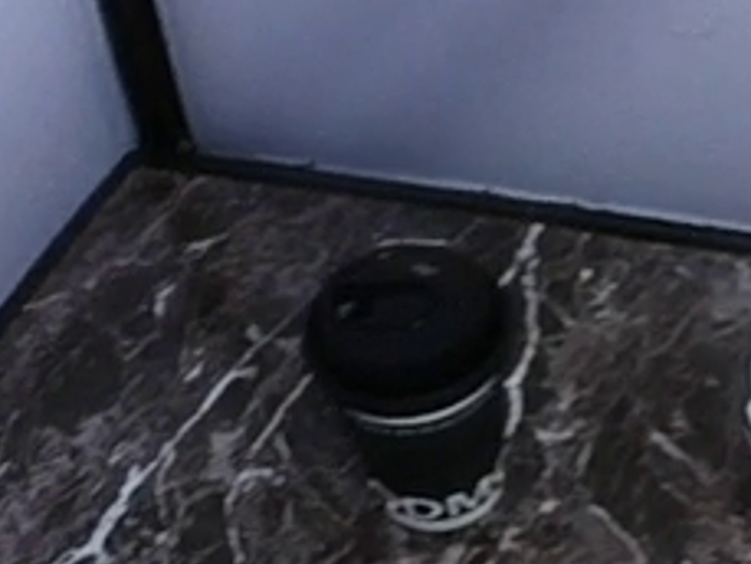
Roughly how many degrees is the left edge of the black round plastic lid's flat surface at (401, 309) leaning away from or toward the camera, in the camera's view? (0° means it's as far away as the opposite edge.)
10 degrees away
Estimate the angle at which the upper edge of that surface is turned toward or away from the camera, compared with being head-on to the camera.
44 degrees away
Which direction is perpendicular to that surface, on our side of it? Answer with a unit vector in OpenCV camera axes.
x=-0.14, y=-0.70, z=-0.70
